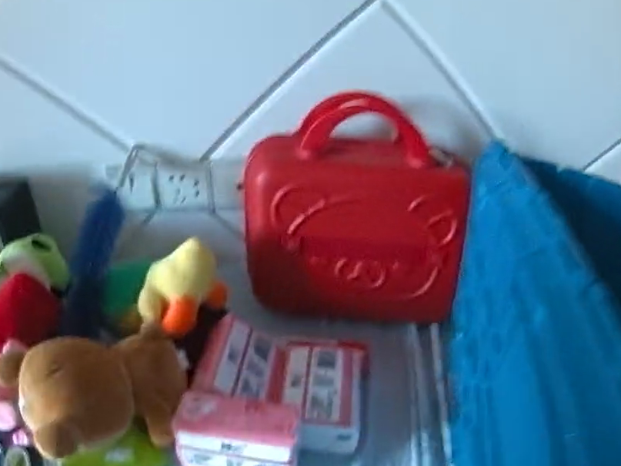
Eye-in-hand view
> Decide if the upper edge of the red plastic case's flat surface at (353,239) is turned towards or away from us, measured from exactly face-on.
Towards.
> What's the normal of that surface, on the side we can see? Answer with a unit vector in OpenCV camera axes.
[-0.03, 0.43, -0.90]
